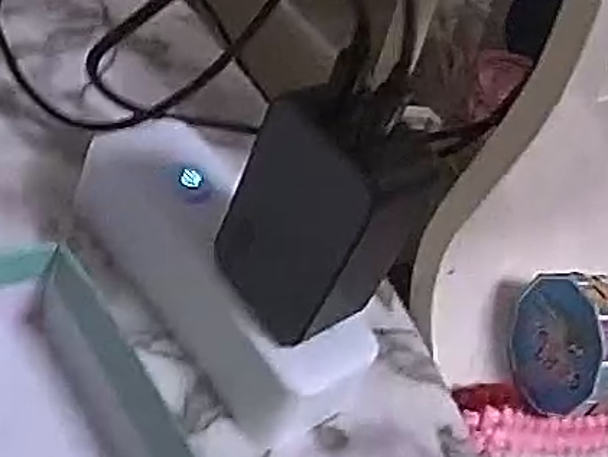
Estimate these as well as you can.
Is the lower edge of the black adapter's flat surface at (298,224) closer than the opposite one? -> No.
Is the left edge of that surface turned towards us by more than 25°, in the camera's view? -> No.
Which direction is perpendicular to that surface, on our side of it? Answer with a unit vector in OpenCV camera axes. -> [-0.61, 0.28, -0.74]
